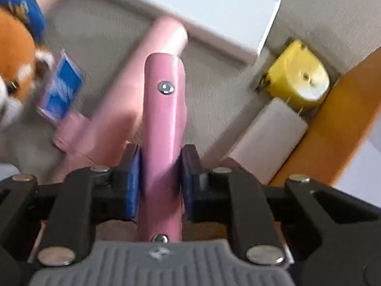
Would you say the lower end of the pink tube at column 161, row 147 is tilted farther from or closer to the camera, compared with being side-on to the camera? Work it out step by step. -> Ends: lower column 158, row 241; upper column 164, row 53
Axis, upper to lower (right, down, forward): x=-0.01, y=0.97, z=-0.24
Result: Closer to the camera.
